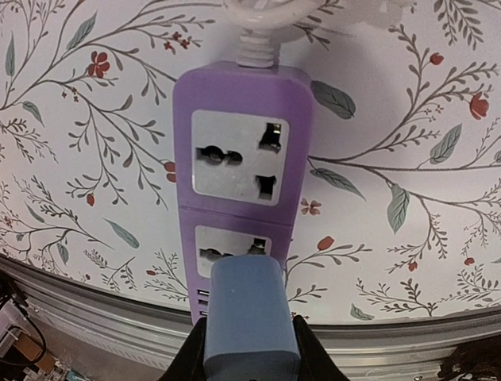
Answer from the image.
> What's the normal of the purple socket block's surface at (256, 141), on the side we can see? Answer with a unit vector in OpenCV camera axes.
x=-0.17, y=0.50, z=-0.85
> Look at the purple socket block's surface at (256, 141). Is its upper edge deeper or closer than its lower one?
Closer.
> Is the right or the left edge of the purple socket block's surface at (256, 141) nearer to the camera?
Right.
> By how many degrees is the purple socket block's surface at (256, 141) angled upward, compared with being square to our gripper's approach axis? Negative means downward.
-5
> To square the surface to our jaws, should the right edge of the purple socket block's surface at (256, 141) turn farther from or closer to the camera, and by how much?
Turn it 11 deg farther from the camera.
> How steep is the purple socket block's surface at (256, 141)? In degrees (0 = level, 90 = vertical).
1 deg.
